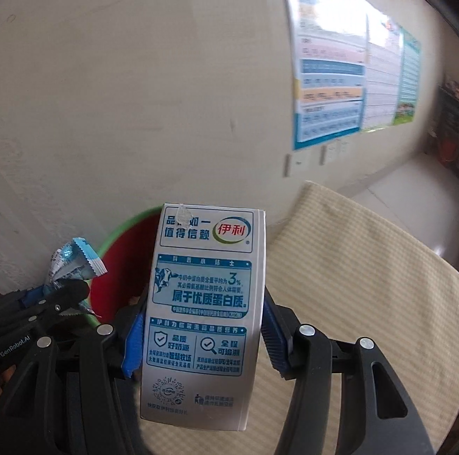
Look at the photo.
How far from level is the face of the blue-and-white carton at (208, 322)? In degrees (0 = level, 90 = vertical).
22°
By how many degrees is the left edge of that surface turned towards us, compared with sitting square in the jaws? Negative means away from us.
-5
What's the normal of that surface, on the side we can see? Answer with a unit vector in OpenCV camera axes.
[0.02, -0.30, -0.95]
